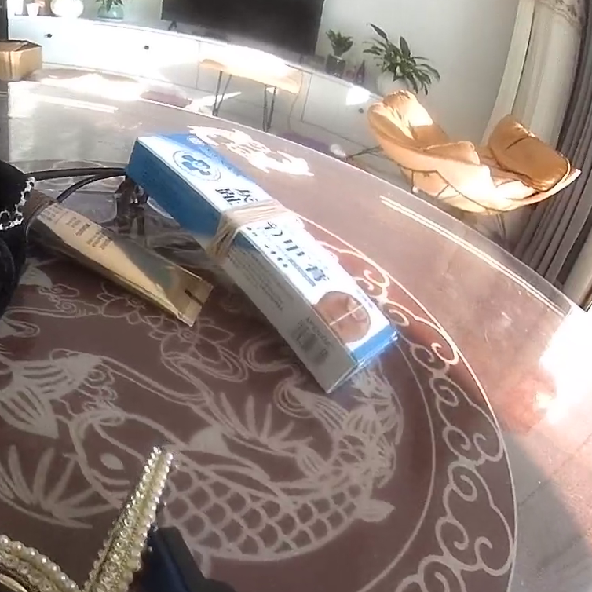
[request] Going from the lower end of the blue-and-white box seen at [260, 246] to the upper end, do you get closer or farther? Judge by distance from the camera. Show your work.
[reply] Ends: upper [141, 136]; lower [364, 370]
Axis, lower to upper (right, down, forward): (-0.65, -0.73, 0.23)
Result: farther
